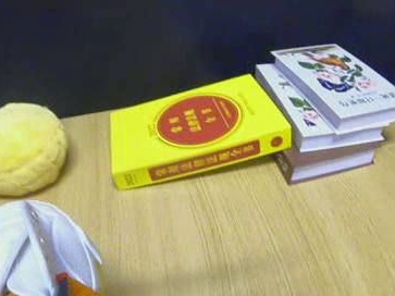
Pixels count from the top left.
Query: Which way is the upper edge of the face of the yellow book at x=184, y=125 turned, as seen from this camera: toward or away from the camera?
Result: away
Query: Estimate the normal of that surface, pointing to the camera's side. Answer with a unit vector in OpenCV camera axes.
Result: (-0.16, -0.72, -0.67)
